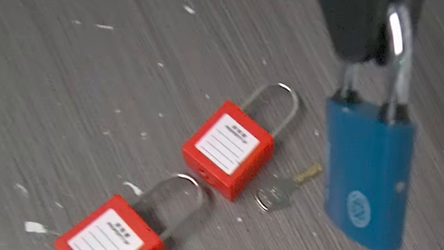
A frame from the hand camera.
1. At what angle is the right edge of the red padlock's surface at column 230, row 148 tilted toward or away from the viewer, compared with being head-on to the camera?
Toward the viewer by 3 degrees
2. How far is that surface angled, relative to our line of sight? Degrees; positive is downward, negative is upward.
-32
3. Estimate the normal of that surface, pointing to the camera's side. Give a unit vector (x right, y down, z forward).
[-0.06, -0.56, -0.83]
